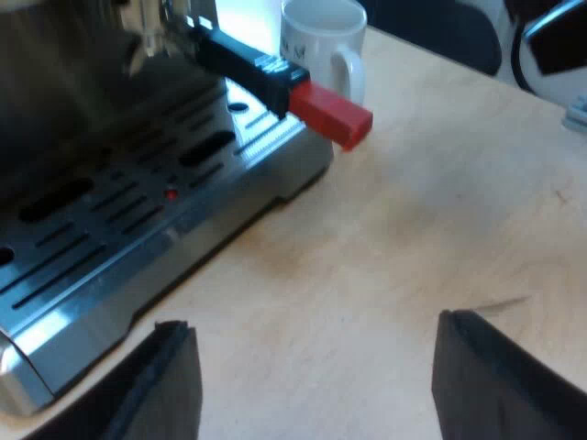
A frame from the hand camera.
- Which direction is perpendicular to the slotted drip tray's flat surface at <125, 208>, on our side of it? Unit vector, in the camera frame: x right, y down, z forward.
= x=0.08, y=-0.70, z=-0.71
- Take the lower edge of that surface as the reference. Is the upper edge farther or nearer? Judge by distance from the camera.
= farther
